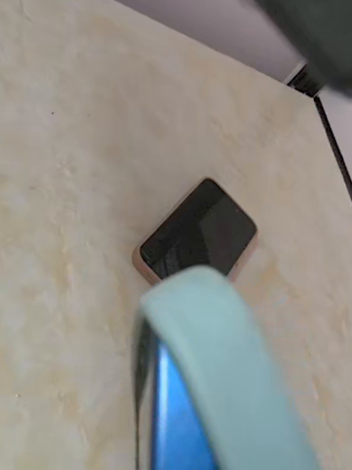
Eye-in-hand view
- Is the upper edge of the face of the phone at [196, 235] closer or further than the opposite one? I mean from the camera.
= further
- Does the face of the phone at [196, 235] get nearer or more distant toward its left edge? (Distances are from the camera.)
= nearer
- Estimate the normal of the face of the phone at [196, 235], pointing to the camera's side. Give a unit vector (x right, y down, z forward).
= (0.54, -0.55, -0.64)
